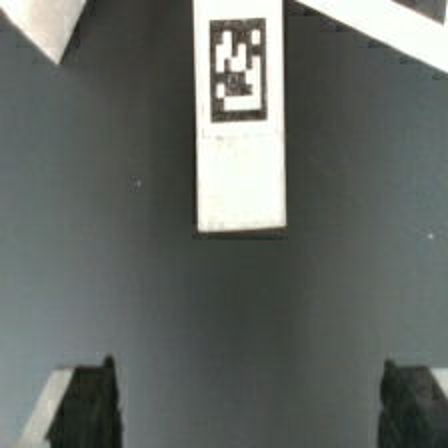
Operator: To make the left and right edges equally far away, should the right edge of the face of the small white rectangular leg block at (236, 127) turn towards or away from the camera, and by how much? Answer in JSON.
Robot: {"turn": "towards", "degrees": 3}
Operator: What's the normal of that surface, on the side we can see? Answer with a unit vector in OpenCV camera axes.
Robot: (0.01, -0.01, -1.00)
